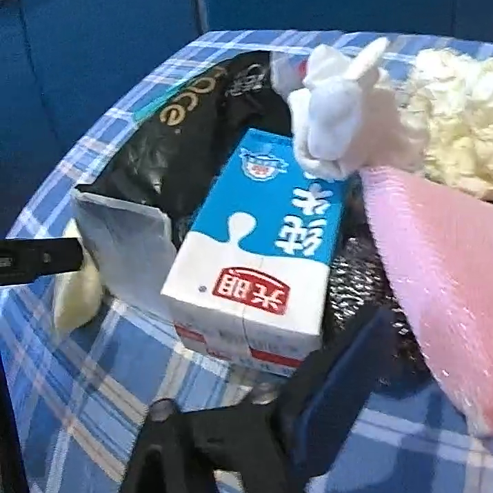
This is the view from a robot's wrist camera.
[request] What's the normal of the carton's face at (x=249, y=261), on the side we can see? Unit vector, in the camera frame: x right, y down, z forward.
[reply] x=-0.05, y=-0.68, z=-0.73
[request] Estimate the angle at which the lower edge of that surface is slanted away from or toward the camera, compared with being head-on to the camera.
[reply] 41° toward
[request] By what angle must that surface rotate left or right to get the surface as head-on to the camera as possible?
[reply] Turn it 4° right
